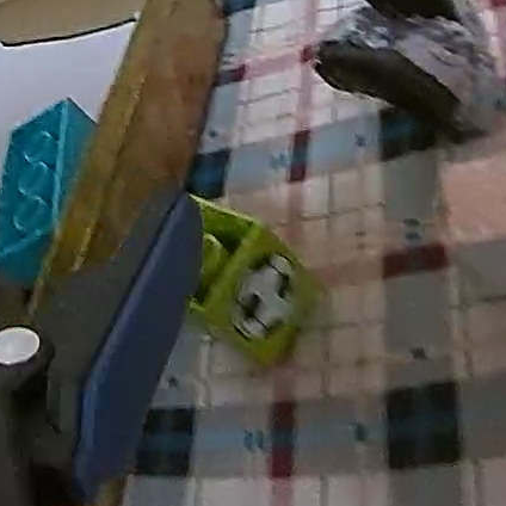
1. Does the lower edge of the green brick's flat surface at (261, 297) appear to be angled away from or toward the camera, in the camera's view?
Away
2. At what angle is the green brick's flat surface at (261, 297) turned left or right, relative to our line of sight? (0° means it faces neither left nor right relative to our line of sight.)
Right by 49°
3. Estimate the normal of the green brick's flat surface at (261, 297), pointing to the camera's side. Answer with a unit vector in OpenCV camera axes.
x=0.71, y=0.27, z=-0.65
